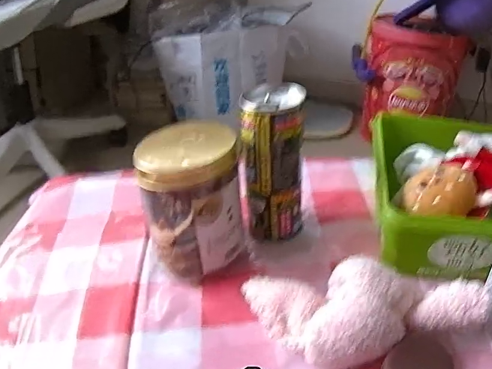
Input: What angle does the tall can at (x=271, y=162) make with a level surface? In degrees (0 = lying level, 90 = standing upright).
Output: 87°
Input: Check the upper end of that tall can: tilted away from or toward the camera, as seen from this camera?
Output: toward
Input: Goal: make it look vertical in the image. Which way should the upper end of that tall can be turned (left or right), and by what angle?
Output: turn it right by 3°
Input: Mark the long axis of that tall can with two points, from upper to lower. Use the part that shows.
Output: (x=269, y=83) and (x=277, y=240)
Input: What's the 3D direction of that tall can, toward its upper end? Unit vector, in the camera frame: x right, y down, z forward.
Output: x=-0.10, y=-0.86, z=-0.50
